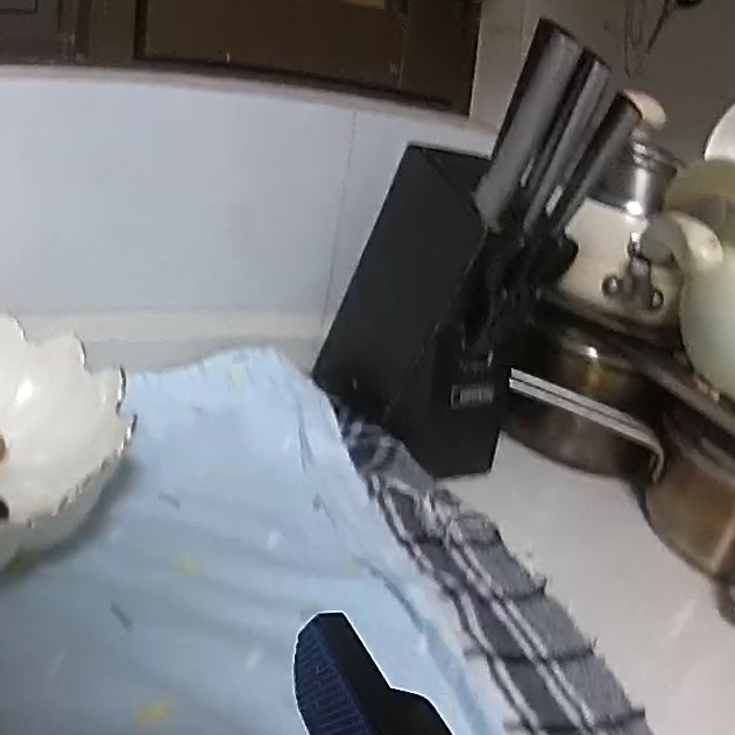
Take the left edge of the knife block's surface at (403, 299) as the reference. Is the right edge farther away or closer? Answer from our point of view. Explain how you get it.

Normal (right, down, forward): x=-0.83, y=0.04, z=-0.56
Result: closer

